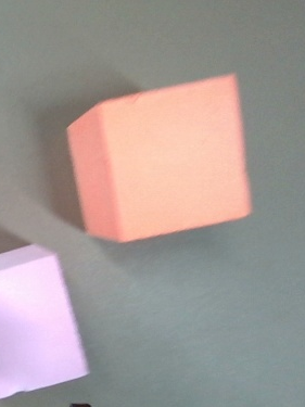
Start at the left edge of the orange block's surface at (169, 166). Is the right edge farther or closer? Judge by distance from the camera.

Farther.

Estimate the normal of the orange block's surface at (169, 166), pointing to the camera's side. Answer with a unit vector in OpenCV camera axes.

(0.38, 0.01, -0.92)

